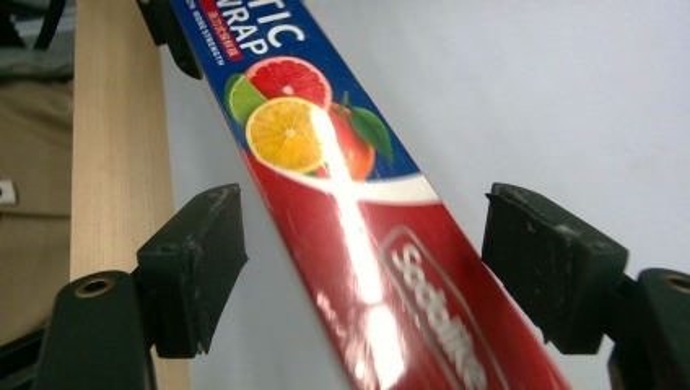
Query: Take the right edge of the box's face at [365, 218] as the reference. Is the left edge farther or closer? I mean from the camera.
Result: Closer
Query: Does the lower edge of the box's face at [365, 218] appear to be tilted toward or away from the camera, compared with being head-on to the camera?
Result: Toward
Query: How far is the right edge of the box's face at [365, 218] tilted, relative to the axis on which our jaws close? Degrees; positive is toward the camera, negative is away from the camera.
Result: -5
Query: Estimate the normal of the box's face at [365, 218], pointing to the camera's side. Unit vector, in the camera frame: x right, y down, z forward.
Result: (0.09, -0.37, -0.92)
